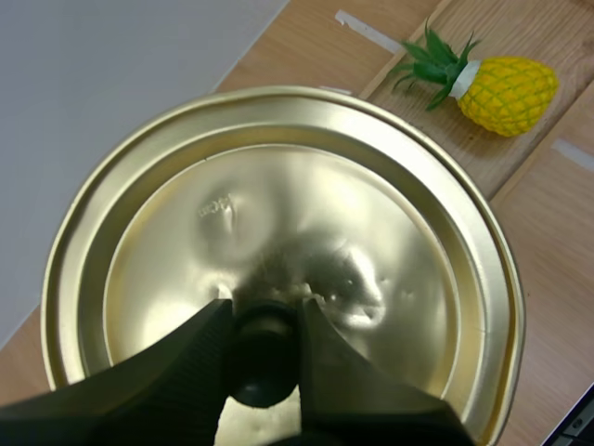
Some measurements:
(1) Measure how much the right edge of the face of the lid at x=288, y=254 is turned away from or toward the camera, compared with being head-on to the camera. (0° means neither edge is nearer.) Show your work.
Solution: Normal (right, down, forward): [-0.08, 0.05, -1.00]
Result: Toward the camera by 6°.
